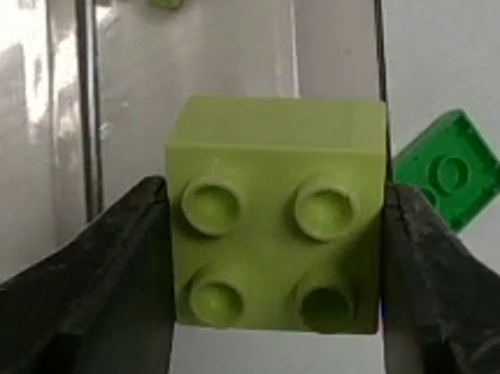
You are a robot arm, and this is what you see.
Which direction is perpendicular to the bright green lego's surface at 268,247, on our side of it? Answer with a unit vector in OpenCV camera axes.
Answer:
(-0.11, 0.44, -0.89)
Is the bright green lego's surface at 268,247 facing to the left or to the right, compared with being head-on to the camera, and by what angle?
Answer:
6 deg to the left
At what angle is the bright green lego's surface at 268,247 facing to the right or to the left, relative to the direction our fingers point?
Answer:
3 deg to the left
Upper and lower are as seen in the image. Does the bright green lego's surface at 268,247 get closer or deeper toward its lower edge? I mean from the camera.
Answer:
Deeper
